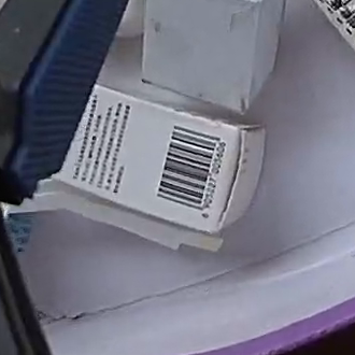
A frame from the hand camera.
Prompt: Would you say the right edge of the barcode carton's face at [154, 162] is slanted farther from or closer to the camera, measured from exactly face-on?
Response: closer

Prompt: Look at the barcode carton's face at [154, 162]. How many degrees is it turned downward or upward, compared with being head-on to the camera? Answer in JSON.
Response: {"direction": "down", "degrees": 4}

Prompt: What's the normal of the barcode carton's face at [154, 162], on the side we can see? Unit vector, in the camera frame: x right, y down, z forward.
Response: [-0.33, 0.08, -0.94]

